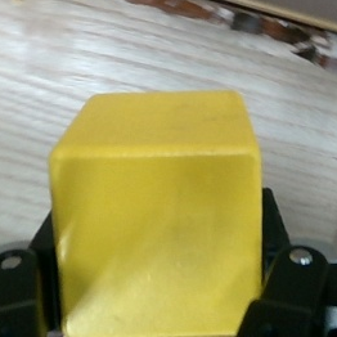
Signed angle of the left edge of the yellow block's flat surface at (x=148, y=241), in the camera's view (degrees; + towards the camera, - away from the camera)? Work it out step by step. Normal (right, down, forward): (-0.04, 0.40, -0.92)
Result: -5
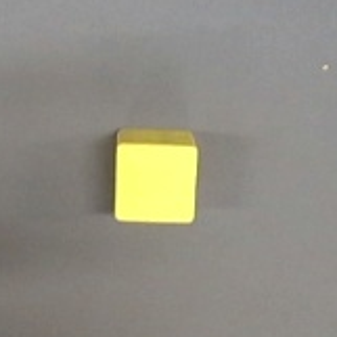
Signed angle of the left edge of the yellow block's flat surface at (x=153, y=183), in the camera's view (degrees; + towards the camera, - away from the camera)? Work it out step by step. Normal (right, down, forward): (-0.03, 0.22, -0.98)
Result: -3
